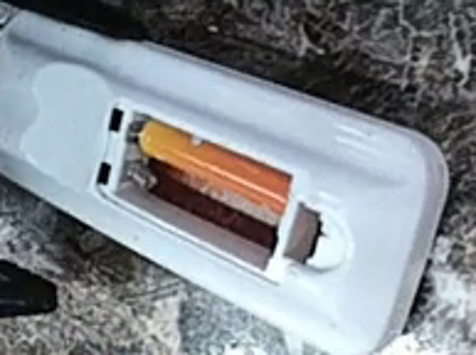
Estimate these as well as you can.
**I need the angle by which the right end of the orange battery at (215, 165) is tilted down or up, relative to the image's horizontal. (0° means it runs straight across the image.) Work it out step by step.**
Ends: right (290, 197); left (140, 133)
Result: down by 23°

